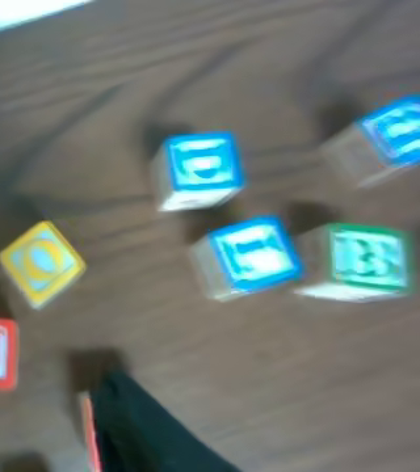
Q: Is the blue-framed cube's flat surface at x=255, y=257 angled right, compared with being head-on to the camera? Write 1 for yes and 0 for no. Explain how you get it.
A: Normal (right, down, forward): (0.28, -0.24, -0.93)
Result: 1
